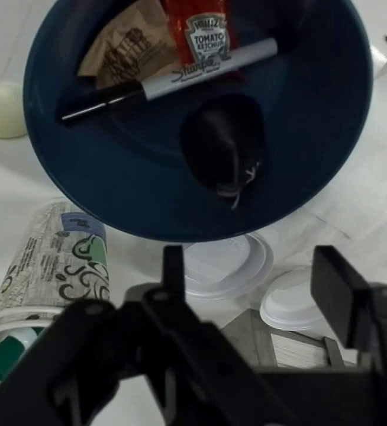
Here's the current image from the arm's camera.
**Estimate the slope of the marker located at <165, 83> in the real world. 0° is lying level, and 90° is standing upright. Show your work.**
Ends: left <57, 117>; right <277, 46>
Axis, right to left (right, down, forward): x=-0.92, y=0.34, z=-0.20
Up: x=0.05, y=0.72, z=-0.70
Result: 20°

